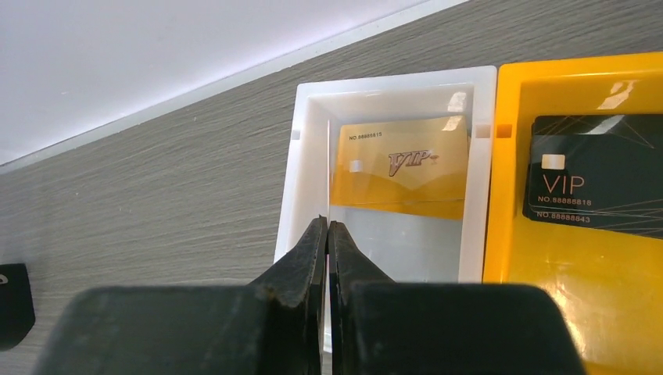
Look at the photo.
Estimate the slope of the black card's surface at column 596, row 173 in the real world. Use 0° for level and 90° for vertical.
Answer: 2°
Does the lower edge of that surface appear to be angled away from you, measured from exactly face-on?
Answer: no
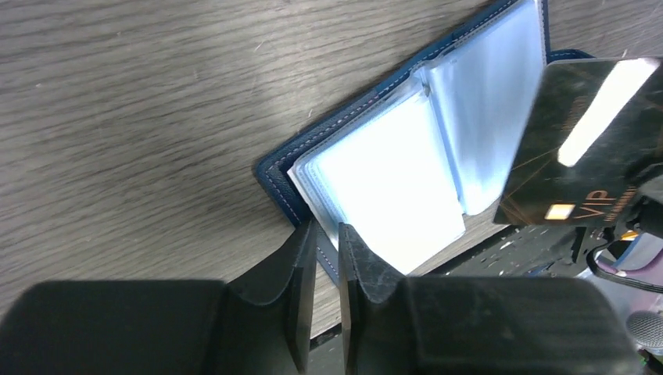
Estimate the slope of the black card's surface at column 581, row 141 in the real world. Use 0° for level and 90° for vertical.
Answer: 38°
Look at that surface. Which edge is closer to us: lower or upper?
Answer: upper
